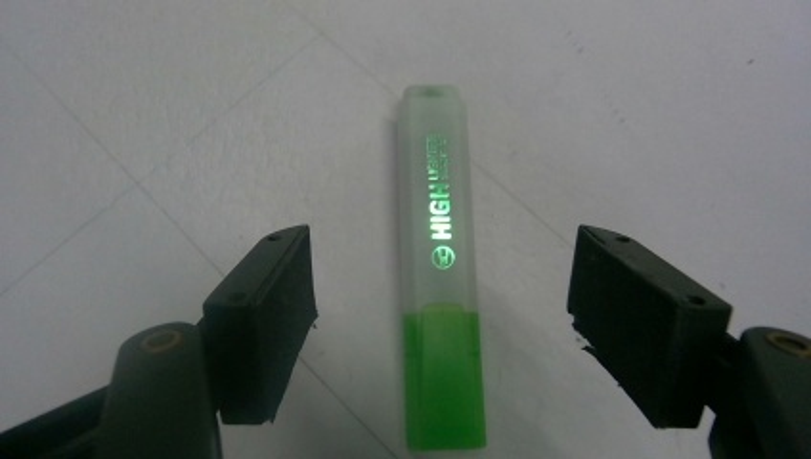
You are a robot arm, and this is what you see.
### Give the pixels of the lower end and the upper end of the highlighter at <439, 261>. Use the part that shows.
<447, 450> and <431, 85>

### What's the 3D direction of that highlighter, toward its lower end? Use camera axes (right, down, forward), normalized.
x=0.02, y=0.97, z=-0.25

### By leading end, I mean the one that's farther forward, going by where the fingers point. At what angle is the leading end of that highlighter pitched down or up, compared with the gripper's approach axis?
Up by 58 degrees

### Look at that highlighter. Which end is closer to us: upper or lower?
Lower

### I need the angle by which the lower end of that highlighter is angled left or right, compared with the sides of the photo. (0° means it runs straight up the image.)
Right by 2 degrees

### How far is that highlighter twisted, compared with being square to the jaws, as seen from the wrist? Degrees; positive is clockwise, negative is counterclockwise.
-2

